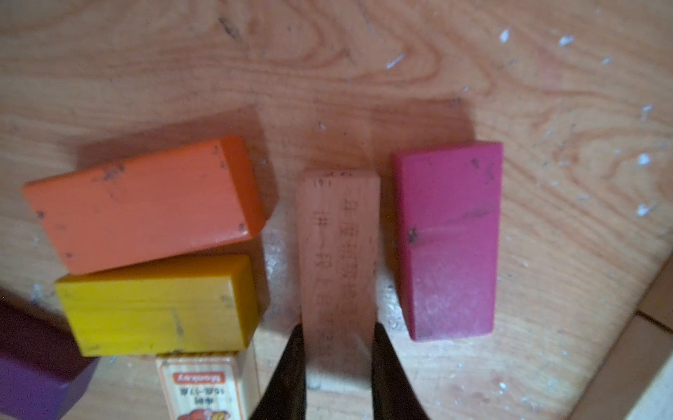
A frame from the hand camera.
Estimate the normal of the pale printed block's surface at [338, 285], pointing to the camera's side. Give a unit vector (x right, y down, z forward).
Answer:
(-0.03, 0.25, -0.97)
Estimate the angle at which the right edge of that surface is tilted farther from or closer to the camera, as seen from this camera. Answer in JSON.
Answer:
{"direction": "closer", "degrees": 1}
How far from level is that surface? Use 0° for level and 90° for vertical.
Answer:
3°
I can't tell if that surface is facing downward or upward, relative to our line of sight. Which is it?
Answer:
down
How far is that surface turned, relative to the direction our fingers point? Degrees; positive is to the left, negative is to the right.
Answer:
1
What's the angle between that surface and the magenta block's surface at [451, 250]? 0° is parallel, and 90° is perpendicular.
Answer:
3°
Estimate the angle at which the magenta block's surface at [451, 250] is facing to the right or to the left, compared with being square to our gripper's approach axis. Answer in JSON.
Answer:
{"direction": "left", "degrees": 1}
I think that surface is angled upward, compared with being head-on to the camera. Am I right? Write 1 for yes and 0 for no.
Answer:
0
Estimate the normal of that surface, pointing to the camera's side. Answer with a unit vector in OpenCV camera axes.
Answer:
(-0.04, 0.30, -0.95)
